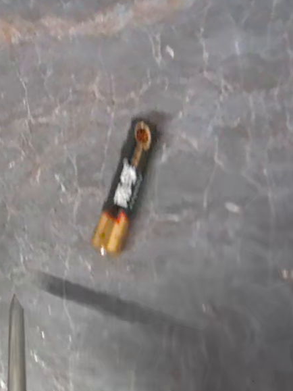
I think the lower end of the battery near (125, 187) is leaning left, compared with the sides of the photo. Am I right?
Yes.
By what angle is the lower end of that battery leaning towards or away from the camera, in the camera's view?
9 degrees towards.
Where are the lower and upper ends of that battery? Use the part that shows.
(104, 254) and (147, 118)
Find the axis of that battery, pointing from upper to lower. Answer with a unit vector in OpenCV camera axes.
(-0.30, 0.94, -0.16)
